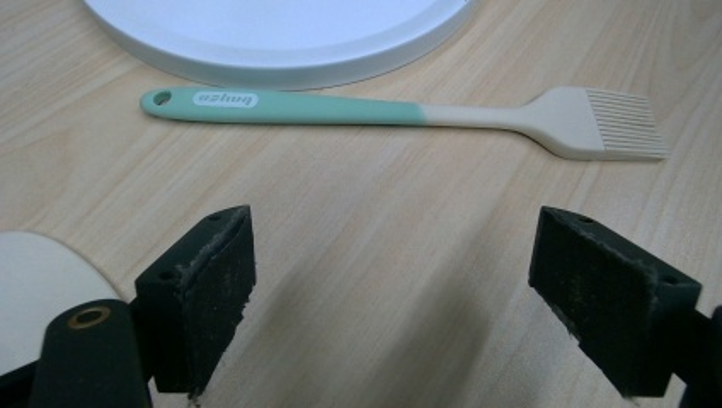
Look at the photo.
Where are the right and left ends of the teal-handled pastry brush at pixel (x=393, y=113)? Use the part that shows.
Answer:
(x=672, y=128) and (x=140, y=102)
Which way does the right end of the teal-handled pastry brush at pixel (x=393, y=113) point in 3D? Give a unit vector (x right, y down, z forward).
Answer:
[1.00, 0.04, 0.03]
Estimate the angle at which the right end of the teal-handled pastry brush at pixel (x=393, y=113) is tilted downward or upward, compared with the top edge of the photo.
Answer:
3° down.
